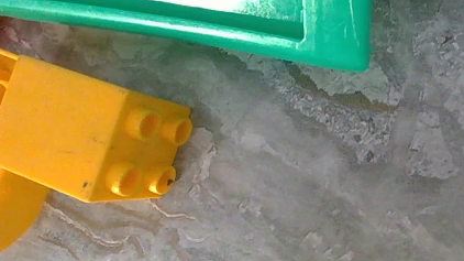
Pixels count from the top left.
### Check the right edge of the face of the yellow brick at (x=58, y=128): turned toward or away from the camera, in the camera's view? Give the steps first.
Normal (right, down, forward): [-0.41, -0.11, -0.90]
Result: Toward.

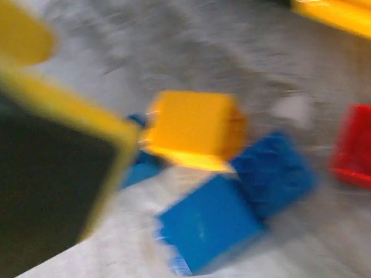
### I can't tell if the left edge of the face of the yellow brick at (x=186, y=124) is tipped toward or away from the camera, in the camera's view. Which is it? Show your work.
Normal (right, down, forward): [-0.42, -0.34, -0.84]
Result: Away.

